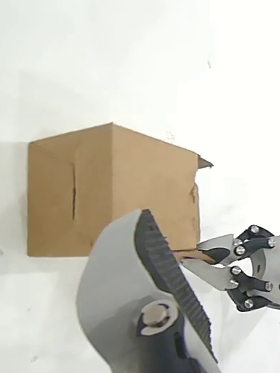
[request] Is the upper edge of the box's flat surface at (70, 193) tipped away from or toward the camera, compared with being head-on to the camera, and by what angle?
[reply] 6° away.
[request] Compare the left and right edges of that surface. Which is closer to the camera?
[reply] Right.
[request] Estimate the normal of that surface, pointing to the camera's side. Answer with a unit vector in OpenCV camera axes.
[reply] (-0.66, -0.09, -0.74)
